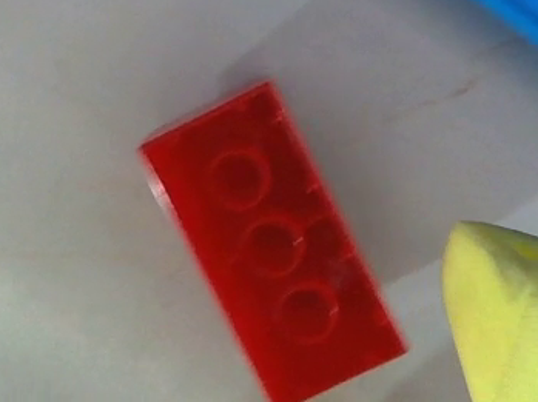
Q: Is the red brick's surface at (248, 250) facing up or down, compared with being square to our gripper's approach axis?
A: up
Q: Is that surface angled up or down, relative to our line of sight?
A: down
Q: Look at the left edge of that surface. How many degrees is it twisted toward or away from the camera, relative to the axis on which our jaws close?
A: toward by 7°
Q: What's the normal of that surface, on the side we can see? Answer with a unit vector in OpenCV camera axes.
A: x=0.21, y=0.24, z=-0.95
